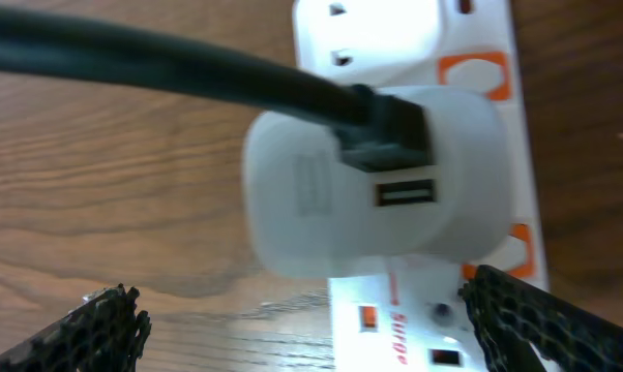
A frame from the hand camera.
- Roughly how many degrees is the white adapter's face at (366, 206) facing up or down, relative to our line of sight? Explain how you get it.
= Normal (right, down, forward): (-0.30, 0.00, -0.95)
Result: Down by 3 degrees
